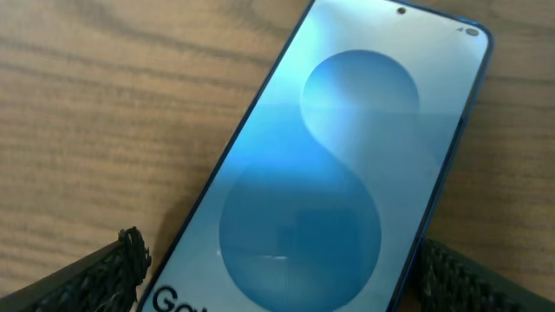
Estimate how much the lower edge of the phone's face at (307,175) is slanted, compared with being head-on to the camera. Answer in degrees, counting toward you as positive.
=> 10
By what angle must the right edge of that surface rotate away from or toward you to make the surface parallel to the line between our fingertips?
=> Turn it away from me by 5°
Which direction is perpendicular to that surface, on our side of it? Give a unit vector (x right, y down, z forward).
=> [-0.08, -0.25, -0.97]
